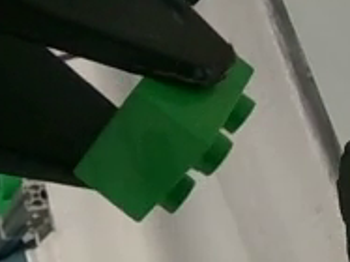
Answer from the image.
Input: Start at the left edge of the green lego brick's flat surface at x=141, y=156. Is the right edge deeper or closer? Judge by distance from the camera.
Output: closer
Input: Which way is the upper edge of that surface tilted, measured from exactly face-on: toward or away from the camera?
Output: toward
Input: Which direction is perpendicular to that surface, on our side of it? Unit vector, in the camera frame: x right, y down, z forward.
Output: x=-0.37, y=0.47, z=-0.80
